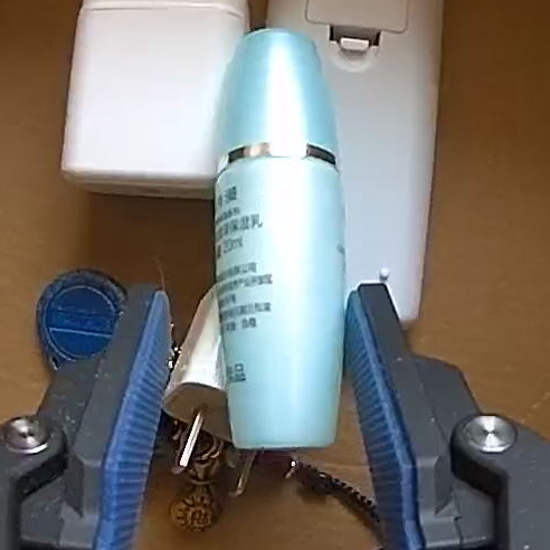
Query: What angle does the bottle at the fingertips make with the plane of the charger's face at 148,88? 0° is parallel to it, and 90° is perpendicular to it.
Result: 13°
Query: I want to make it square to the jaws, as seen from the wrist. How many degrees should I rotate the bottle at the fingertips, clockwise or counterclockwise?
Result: 0°
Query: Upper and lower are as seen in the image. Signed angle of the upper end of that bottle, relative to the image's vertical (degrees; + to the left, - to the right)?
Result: 0
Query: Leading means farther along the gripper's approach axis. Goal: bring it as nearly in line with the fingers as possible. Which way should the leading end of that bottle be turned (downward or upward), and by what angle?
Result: turn it down by 51°
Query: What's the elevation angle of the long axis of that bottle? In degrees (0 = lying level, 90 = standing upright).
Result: 13°
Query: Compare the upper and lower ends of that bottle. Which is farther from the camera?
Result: upper
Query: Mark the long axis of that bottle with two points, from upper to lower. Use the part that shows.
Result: 274,27 and 277,451
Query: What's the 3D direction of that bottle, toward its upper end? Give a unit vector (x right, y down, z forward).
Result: x=-0.01, y=-0.98, z=0.21
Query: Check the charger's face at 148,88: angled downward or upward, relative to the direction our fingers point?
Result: up
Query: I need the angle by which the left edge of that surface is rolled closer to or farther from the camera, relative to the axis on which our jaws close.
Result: farther by 3°
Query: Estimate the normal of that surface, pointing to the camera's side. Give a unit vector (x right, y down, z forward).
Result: x=-0.03, y=0.01, z=-1.00
